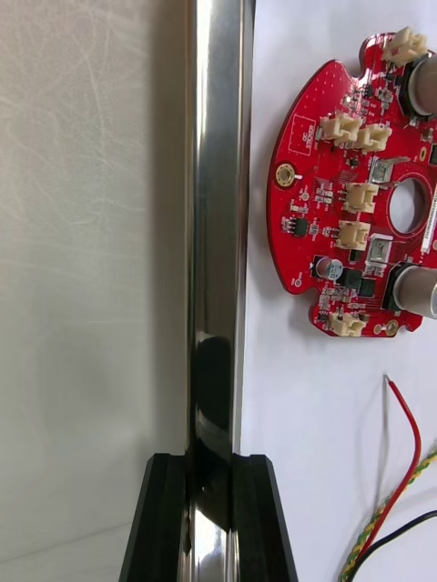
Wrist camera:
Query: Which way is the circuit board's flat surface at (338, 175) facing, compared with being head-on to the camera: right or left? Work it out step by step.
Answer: Normal (right, down, forward): x=0.32, y=0.20, z=-0.93
Result: right
